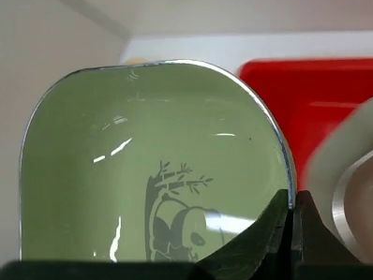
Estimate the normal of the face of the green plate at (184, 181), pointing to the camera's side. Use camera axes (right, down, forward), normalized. [-0.60, 0.02, -0.80]
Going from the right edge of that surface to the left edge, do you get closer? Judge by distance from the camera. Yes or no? No.
